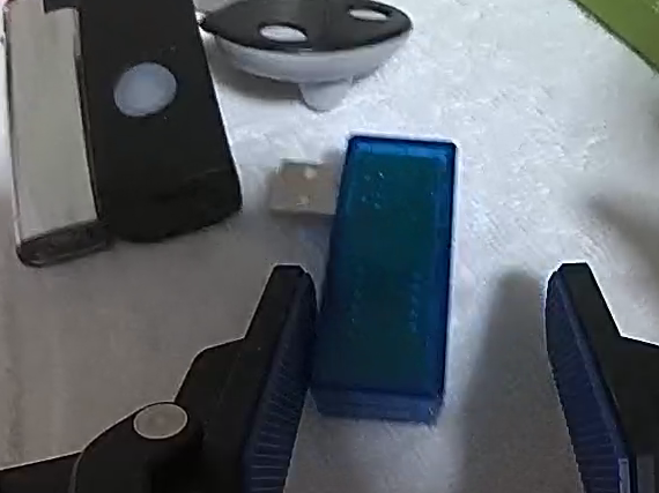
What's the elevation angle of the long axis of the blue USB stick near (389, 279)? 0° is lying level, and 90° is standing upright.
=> 0 degrees
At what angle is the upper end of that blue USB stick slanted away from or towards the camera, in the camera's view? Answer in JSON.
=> {"direction": "away", "degrees": 26}
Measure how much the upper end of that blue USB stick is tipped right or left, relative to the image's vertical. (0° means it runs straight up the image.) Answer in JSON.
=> {"direction": "right", "degrees": 5}
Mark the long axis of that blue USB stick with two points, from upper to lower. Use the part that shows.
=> (402, 138) and (376, 419)
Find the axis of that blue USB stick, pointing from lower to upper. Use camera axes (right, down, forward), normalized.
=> (0.13, -0.88, 0.45)
